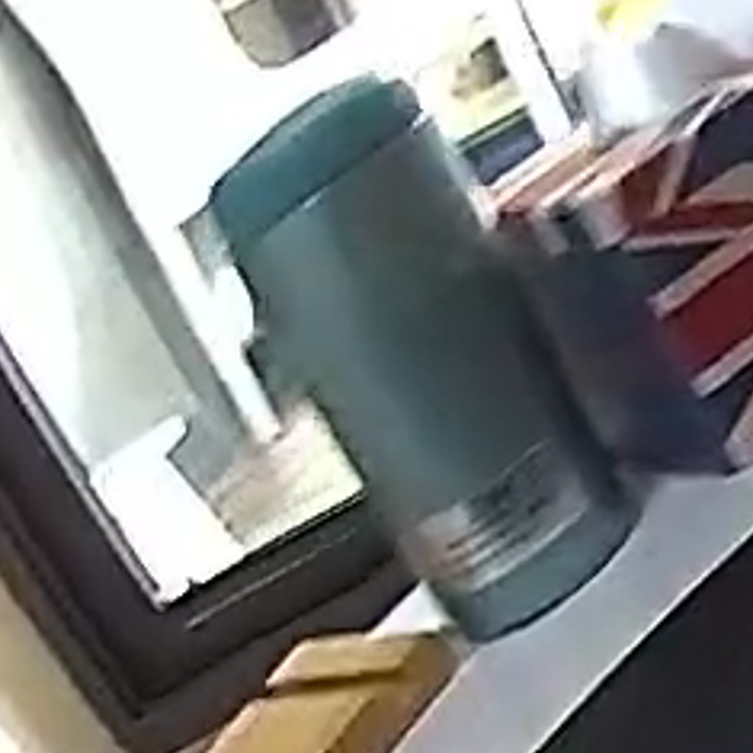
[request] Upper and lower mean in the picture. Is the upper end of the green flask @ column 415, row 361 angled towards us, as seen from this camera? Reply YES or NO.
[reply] YES
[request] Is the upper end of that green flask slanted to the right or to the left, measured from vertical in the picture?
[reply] Left.
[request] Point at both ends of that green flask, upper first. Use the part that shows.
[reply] column 285, row 117 and column 558, row 603
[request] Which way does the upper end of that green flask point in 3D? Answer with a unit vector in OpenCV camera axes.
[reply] x=-0.54, y=-0.82, z=-0.19
